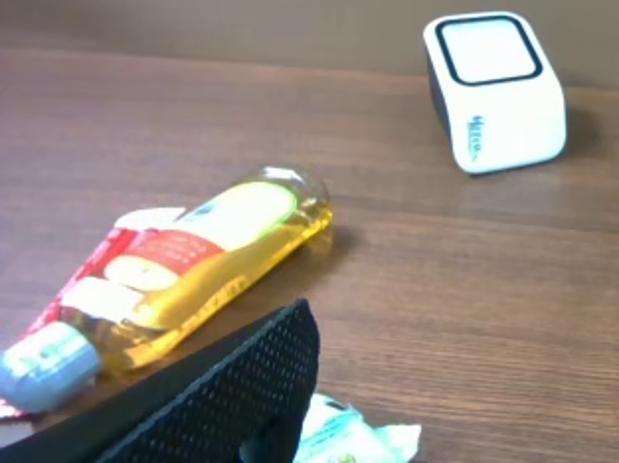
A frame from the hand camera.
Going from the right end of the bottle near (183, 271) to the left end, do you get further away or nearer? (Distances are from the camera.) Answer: Nearer.
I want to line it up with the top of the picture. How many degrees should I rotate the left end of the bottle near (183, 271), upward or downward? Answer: Turn it 34° up.
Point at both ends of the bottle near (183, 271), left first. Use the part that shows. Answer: (0, 396) and (318, 178)
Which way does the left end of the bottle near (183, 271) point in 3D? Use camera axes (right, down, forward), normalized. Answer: (-0.67, 0.55, -0.49)
